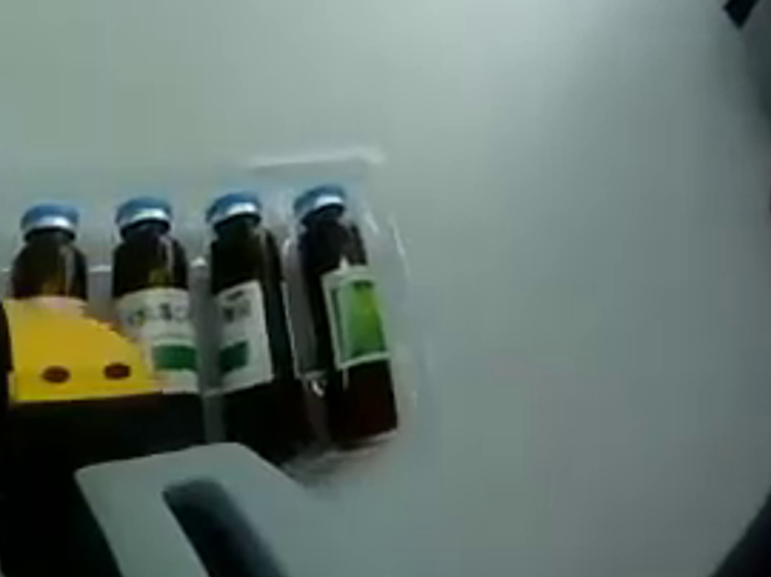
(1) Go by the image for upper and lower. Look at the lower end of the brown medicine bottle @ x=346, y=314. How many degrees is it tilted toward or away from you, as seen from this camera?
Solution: 17° toward
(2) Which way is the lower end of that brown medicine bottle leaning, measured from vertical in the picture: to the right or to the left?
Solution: Right
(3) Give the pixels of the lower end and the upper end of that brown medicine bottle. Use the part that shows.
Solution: x=366, y=442 and x=315, y=187
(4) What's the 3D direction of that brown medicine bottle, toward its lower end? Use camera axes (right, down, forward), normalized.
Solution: (0.30, 0.91, -0.29)
